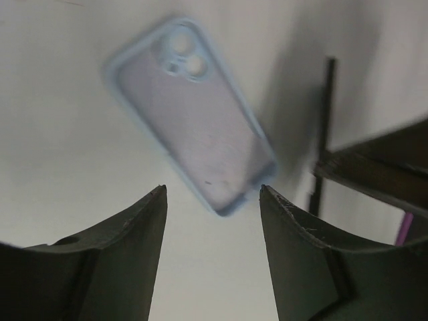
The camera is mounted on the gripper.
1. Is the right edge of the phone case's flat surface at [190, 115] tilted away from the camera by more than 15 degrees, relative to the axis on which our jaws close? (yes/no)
Yes.
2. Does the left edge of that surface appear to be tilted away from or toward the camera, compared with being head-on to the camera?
Toward.
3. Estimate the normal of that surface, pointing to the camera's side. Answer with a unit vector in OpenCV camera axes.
x=0.40, y=0.22, z=-0.89
